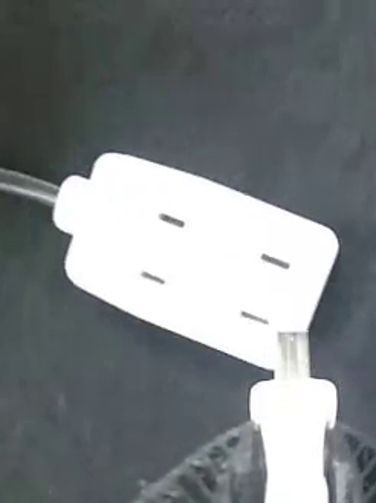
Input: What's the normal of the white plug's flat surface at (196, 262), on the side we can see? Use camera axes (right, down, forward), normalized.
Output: [-0.22, 0.11, -0.97]
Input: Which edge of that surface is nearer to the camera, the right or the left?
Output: the right edge
